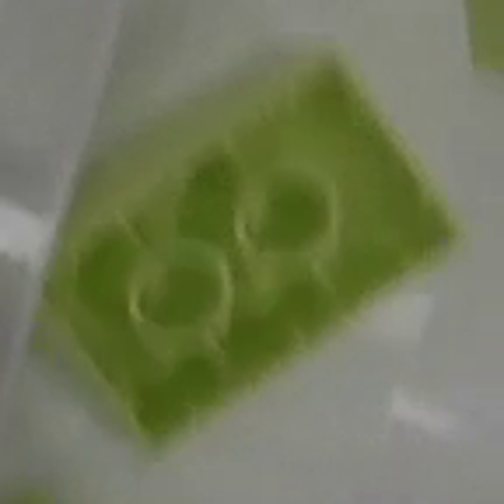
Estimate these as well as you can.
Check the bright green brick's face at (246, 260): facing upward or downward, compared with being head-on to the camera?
Downward
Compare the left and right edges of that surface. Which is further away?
The right edge
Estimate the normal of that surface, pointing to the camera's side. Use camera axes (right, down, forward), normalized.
(0.46, 0.13, -0.88)
